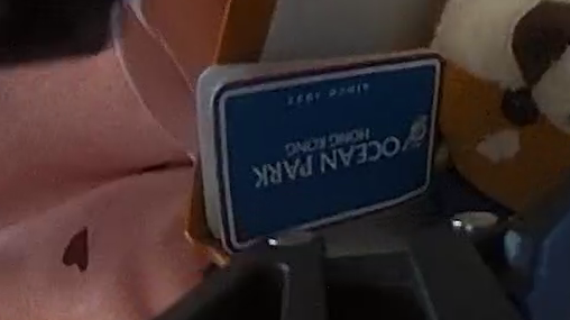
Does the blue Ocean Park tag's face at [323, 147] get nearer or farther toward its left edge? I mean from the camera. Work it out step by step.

Normal (right, down, forward): (0.43, 0.37, -0.82)
Result: nearer

